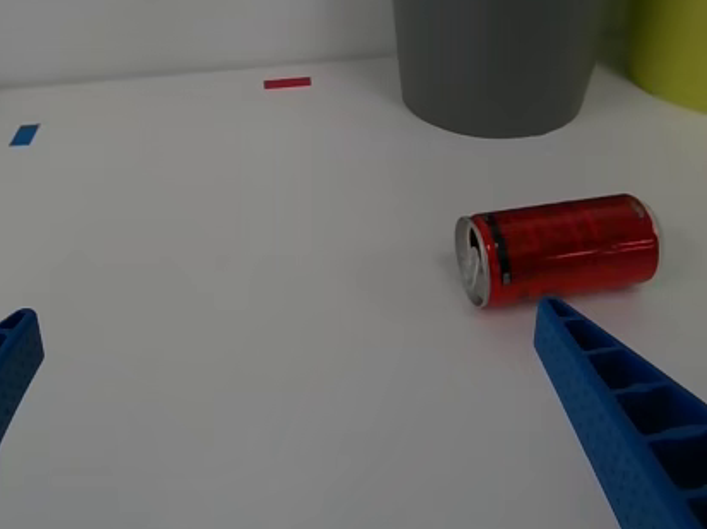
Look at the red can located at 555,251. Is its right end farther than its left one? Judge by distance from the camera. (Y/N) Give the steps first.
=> Ends: right 658,233; left 459,268
Axis, left to right (right, down, forward): [0.98, -0.17, 0.14]
Result: Y
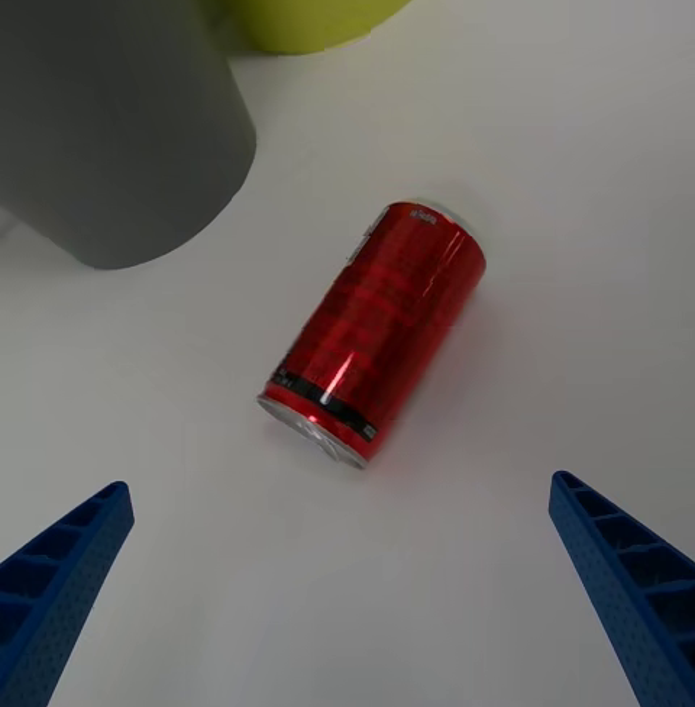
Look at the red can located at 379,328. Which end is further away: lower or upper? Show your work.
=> Ends: upper 450,211; lower 309,442
Axis, lower to upper (right, down, forward): [0.51, -0.82, 0.25]
Result: upper
